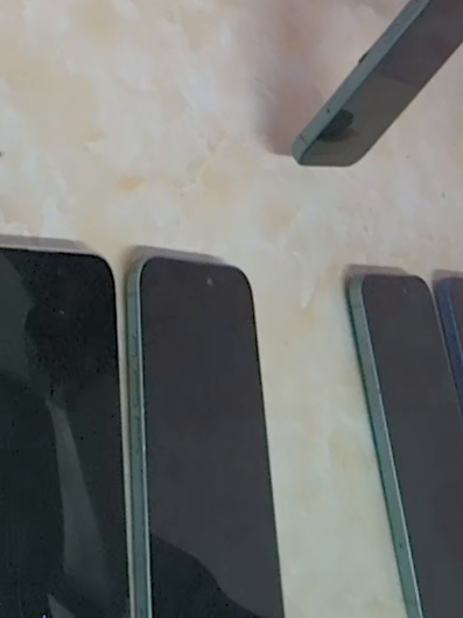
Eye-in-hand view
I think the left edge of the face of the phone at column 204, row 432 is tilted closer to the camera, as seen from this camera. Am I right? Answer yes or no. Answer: Yes
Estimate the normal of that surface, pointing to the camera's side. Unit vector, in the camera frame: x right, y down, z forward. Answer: [0.69, -0.12, -0.71]
